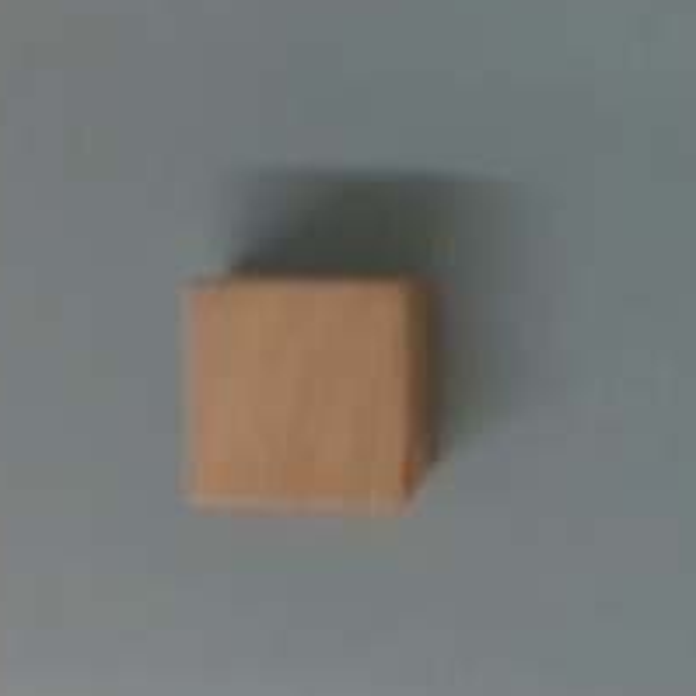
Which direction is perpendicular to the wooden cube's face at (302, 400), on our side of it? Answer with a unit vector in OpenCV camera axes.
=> x=-0.16, y=0.08, z=-0.98
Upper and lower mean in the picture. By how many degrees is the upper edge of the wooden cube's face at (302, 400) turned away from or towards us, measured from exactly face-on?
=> Towards us by 6°.
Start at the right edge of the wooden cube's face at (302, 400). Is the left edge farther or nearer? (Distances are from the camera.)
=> Farther.
